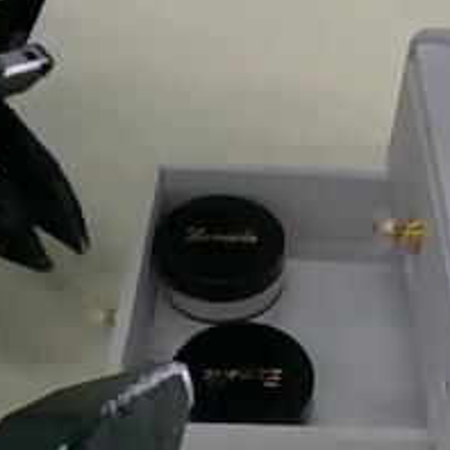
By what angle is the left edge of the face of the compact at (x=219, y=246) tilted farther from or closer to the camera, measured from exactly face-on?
3° closer
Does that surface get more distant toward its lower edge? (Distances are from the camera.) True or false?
false
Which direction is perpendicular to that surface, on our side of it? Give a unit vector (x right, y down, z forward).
x=0.04, y=-0.67, z=-0.74
